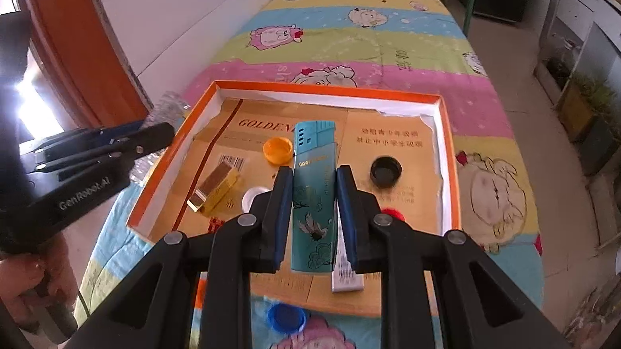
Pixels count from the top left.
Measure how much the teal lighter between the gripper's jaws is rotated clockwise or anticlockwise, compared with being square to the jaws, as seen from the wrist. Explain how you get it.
Ends: upper (x=314, y=120); lower (x=313, y=273)
Axis, lower to upper (right, down, forward): (0.01, -0.98, 0.19)
Fingers: (0.02, -0.50, 0.87)
Result: 0 degrees
